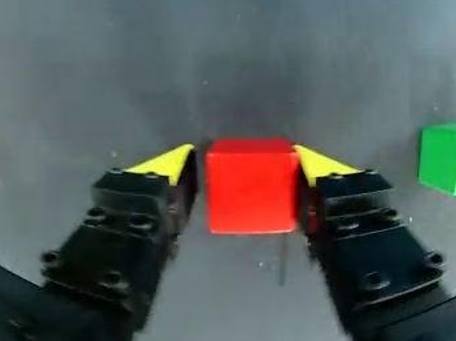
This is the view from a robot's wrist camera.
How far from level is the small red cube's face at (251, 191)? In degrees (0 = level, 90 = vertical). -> 2°
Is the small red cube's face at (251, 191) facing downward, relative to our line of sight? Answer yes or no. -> yes
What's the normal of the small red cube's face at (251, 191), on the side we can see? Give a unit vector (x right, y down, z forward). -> [-0.04, 0.28, -0.96]
